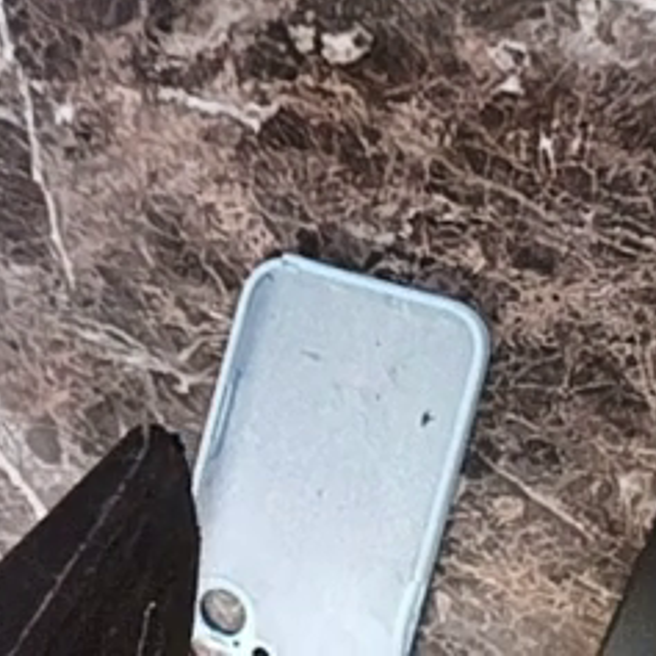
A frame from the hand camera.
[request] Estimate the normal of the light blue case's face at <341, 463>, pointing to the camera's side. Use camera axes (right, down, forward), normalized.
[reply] (-0.34, -0.02, -0.94)
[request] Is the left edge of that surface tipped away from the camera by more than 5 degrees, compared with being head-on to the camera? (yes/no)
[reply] yes
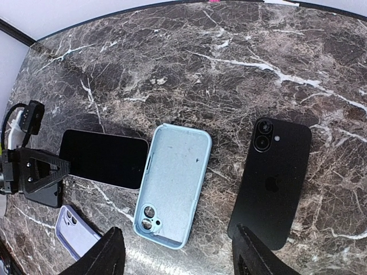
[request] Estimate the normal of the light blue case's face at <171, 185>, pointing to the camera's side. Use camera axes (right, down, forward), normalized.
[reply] (-0.33, -0.20, -0.92)
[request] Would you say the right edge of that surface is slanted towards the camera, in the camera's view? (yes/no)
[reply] yes
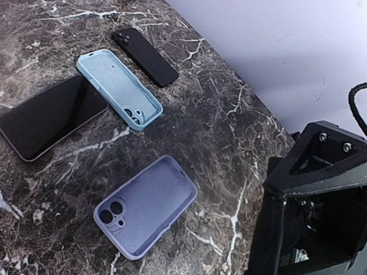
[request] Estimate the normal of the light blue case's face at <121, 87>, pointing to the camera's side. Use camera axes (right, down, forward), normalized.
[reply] (0.57, -0.49, -0.66)
